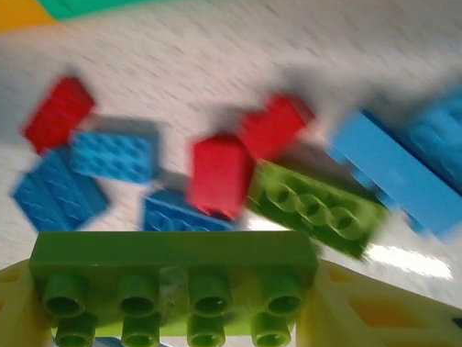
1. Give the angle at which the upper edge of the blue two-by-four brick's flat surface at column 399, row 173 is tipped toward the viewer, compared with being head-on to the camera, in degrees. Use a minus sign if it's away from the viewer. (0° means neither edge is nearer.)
14
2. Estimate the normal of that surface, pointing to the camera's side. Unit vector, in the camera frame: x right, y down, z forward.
(-0.33, 0.25, -0.91)
